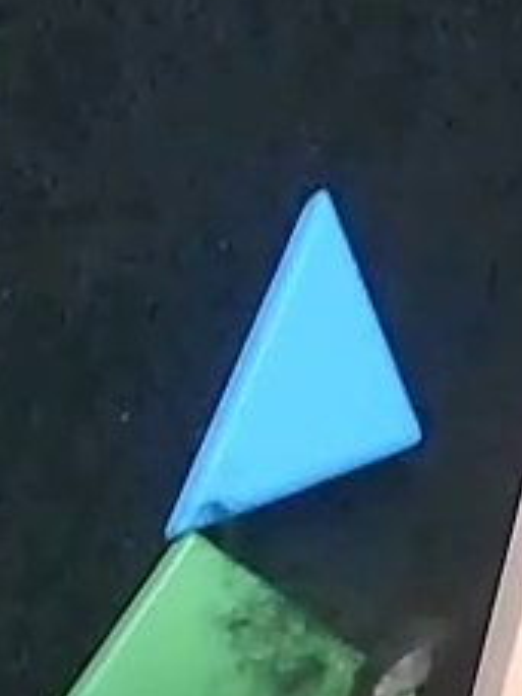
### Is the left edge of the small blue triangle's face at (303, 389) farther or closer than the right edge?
Closer

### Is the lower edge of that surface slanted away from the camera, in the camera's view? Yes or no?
No

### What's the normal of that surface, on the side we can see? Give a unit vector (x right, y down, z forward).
x=0.24, y=-0.19, z=-0.95

